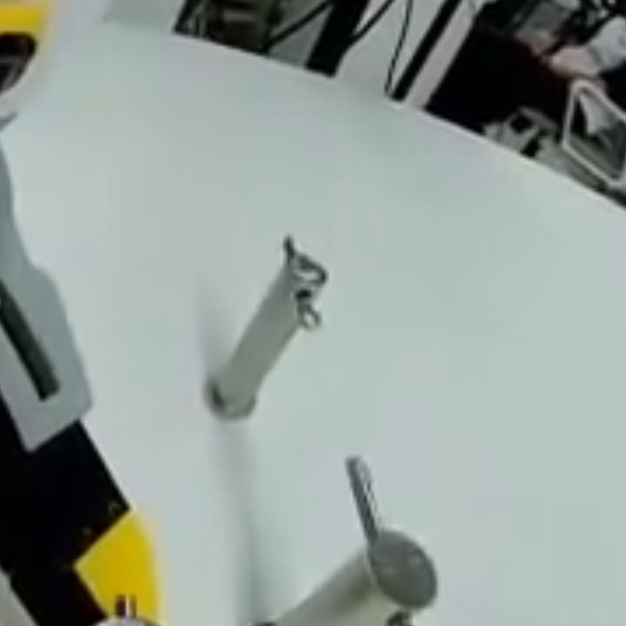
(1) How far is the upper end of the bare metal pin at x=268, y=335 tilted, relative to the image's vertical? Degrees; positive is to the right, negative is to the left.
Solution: 32
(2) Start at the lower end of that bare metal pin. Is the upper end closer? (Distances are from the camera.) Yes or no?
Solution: yes
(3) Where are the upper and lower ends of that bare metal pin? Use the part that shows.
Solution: x=318, y=255 and x=218, y=415
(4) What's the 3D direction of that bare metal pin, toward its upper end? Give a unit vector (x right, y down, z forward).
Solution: [0.46, -0.68, -0.58]
